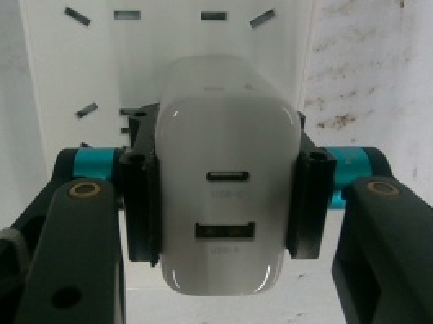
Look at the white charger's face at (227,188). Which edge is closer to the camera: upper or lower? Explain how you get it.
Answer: Normal (right, down, forward): (0.13, 0.30, -0.95)
Result: The upper edge.
